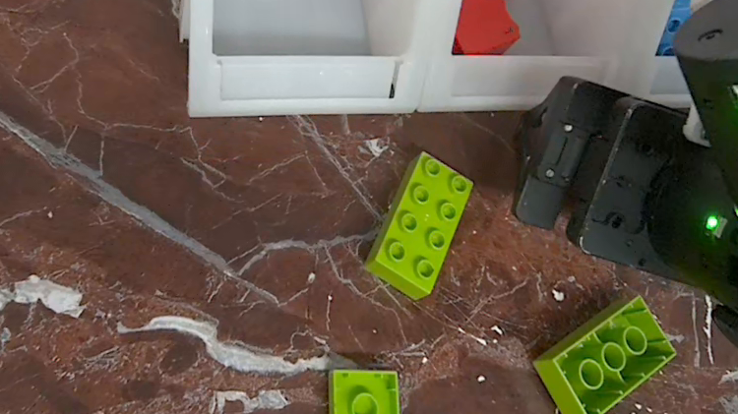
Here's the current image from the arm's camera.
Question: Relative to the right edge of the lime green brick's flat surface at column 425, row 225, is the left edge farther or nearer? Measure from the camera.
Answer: Nearer.

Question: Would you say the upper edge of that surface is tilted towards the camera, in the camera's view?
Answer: Nope.

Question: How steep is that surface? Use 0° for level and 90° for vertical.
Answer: 0 degrees.

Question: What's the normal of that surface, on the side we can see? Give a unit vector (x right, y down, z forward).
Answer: [0.32, -0.27, -0.91]

